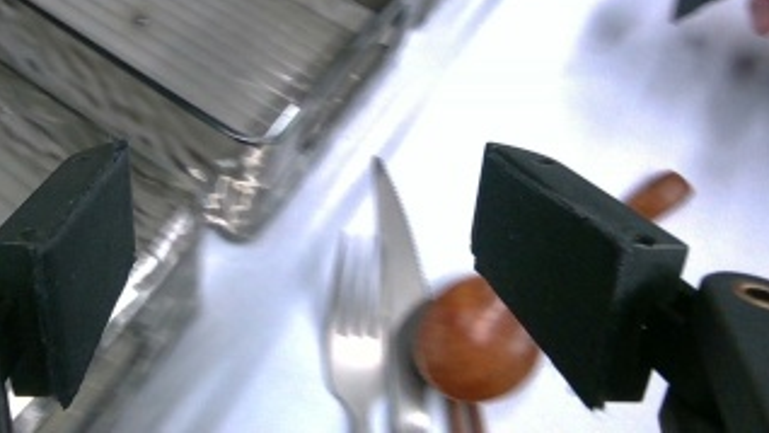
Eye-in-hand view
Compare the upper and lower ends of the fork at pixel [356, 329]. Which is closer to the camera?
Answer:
Lower.
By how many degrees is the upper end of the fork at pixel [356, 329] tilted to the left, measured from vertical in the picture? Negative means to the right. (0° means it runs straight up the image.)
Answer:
0
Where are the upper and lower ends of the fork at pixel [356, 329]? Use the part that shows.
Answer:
[356, 238] and [355, 430]
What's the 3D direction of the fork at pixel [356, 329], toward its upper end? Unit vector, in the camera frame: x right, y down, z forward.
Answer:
(-0.02, -0.87, 0.50)
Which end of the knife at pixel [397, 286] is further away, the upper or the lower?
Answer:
Upper.
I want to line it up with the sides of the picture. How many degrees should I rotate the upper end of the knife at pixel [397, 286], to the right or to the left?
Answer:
Turn it right by 4 degrees.
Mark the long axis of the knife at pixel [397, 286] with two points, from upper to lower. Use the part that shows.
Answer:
[388, 157] and [408, 432]
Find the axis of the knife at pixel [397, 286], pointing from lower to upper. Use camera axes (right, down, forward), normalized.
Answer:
(-0.04, -0.87, 0.49)
